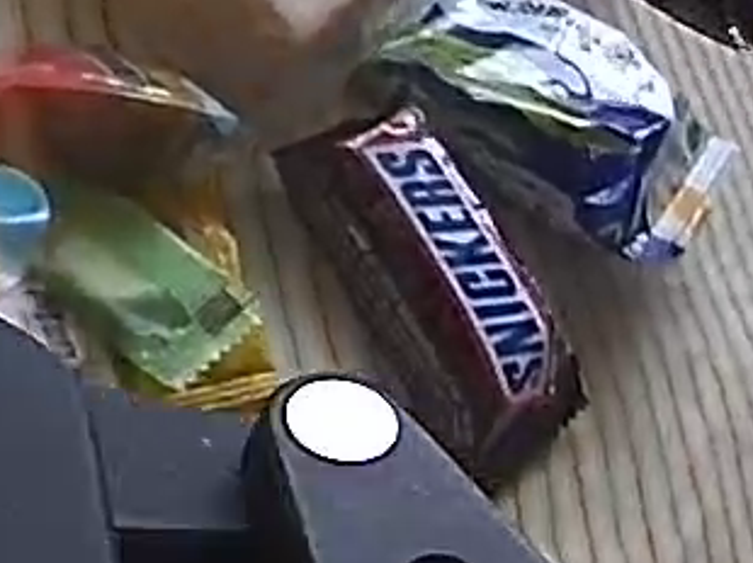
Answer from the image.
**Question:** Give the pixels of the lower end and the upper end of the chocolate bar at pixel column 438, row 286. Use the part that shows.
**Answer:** column 535, row 460 and column 332, row 113

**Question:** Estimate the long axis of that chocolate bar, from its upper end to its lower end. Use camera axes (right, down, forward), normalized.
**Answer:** x=0.54, y=0.84, z=-0.09

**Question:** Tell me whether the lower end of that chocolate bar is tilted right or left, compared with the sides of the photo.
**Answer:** right

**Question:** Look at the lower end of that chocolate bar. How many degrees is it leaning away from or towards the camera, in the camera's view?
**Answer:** towards the camera by 4 deg

